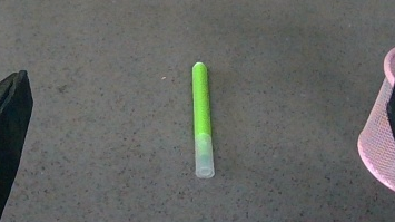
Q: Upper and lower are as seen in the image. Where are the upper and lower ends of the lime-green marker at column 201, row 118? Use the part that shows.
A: column 198, row 62 and column 205, row 178
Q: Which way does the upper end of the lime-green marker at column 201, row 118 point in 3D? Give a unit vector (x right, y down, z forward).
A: (-0.03, -0.74, 0.67)
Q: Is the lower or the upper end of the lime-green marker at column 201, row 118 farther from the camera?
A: the upper end
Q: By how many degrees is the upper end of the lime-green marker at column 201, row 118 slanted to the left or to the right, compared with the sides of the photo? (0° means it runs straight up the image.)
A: to the left by 3°
